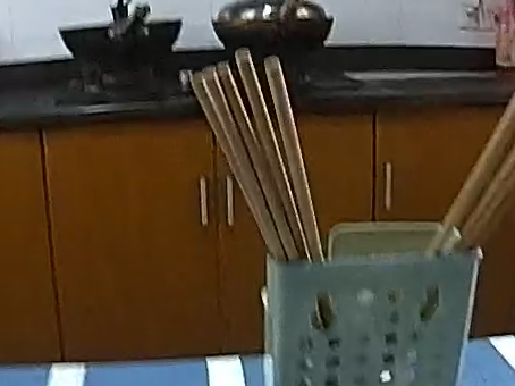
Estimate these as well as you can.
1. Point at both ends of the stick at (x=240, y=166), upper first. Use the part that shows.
(x=199, y=72) and (x=280, y=262)
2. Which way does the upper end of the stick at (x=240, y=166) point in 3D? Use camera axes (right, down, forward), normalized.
[-0.33, -0.78, -0.53]
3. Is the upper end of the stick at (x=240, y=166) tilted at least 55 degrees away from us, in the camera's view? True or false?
false
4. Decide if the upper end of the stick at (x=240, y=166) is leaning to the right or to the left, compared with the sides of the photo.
to the left
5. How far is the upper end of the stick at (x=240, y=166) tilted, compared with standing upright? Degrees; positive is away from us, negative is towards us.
-21
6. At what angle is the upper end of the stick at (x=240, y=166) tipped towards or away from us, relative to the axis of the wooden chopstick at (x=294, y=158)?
away from us by 6 degrees
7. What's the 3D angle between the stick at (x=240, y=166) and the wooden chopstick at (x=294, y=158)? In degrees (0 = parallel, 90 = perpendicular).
9 degrees
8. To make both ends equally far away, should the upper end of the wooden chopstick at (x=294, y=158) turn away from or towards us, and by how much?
turn it away from us by 37 degrees
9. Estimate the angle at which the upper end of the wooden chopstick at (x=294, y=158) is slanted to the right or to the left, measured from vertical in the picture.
to the left by 12 degrees
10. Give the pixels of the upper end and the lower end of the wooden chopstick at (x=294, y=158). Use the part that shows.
(x=271, y=56) and (x=316, y=260)
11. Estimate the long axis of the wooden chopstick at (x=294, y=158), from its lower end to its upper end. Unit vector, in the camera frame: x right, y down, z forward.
[-0.20, -0.77, -0.61]
